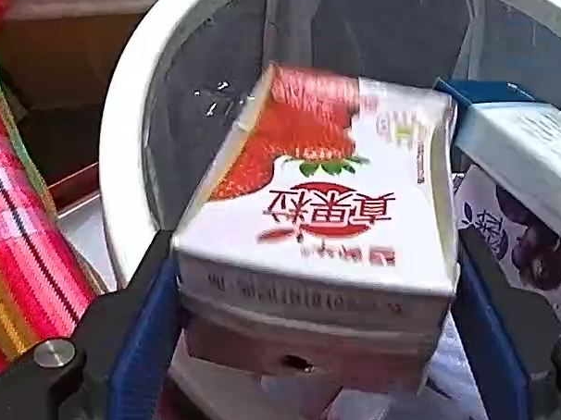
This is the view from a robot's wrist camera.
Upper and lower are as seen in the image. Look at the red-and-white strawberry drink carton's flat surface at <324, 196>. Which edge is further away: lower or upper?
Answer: upper
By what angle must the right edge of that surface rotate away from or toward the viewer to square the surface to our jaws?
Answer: turn it toward the viewer by 3 deg
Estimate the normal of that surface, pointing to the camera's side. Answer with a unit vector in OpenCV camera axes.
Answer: x=0.02, y=-0.71, z=-0.71
